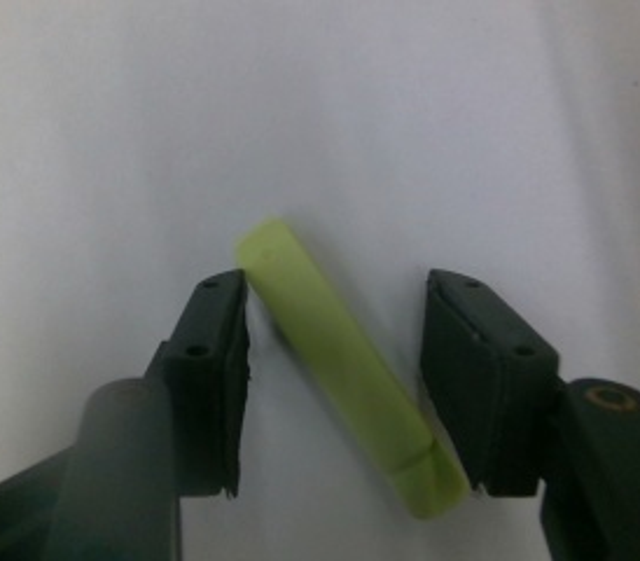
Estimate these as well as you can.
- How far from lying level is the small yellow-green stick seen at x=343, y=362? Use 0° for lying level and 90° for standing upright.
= 2°
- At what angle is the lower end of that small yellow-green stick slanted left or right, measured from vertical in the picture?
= 35° right
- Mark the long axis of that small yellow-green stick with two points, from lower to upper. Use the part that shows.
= x=445, y=510 and x=252, y=230
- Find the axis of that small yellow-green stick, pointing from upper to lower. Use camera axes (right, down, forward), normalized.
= x=0.57, y=0.81, z=-0.10
